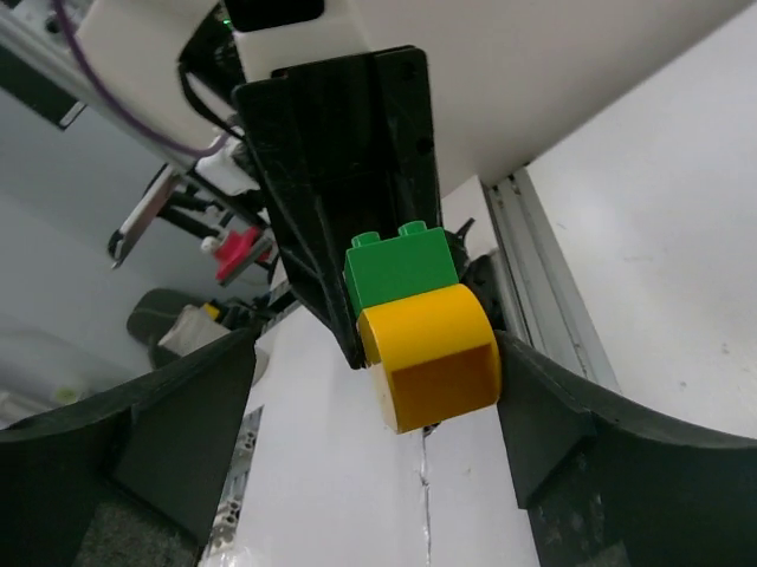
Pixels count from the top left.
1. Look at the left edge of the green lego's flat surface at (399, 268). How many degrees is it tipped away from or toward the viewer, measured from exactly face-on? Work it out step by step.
Normal (right, down, forward): [0.10, -0.17, -0.98]
Result: 9° toward the viewer.
